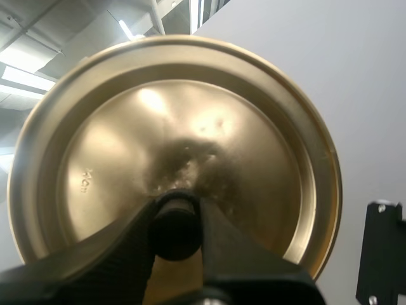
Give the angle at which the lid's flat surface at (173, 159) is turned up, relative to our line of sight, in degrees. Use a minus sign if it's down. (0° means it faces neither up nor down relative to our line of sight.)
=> -3
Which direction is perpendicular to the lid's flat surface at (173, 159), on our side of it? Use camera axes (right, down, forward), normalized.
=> (0.03, 0.02, -1.00)
